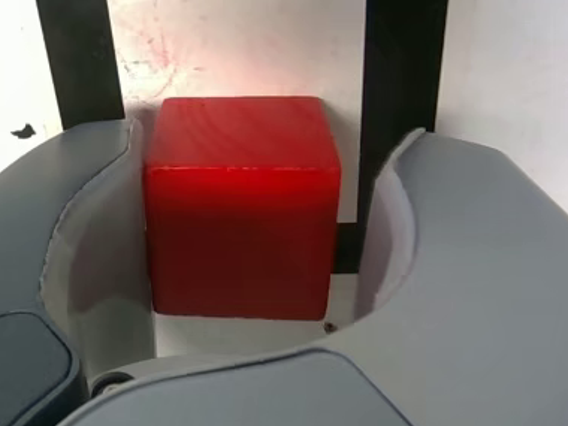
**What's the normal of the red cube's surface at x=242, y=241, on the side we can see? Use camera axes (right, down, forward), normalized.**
[0.04, 0.49, -0.87]

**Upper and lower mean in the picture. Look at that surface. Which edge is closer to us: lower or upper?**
upper

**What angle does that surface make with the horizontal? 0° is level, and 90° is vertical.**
3 degrees

